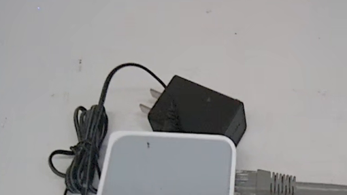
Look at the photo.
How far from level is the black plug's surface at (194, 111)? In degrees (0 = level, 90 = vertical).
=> 11°
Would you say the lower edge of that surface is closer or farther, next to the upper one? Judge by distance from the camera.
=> closer
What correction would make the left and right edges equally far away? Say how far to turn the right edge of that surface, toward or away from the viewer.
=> turn it away from the viewer by 4°
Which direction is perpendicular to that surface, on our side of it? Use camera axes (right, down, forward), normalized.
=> [-0.08, -0.67, -0.74]
